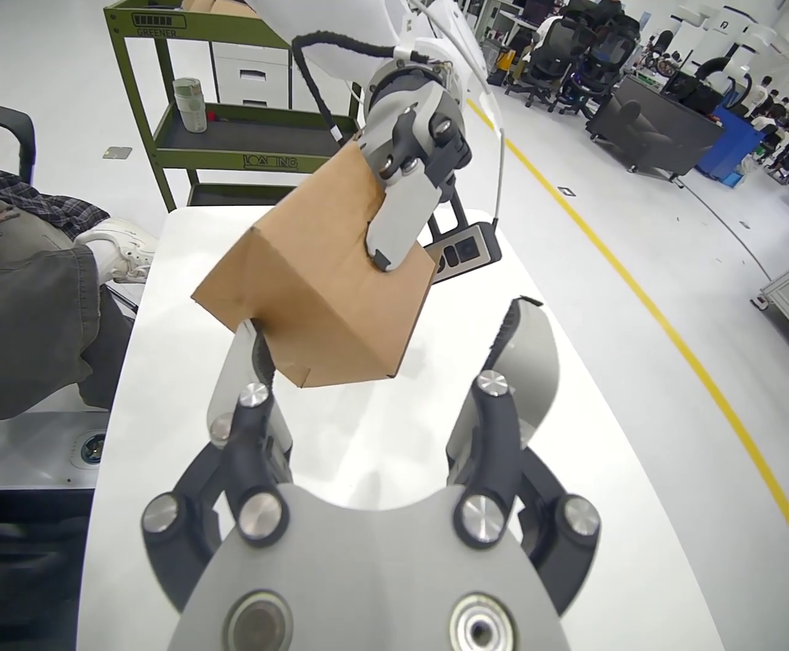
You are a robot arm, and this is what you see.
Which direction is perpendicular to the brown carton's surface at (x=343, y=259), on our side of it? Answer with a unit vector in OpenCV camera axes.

(0.73, -0.16, -0.67)

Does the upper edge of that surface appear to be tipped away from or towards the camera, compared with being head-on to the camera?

Away

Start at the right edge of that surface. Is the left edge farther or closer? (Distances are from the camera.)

Closer

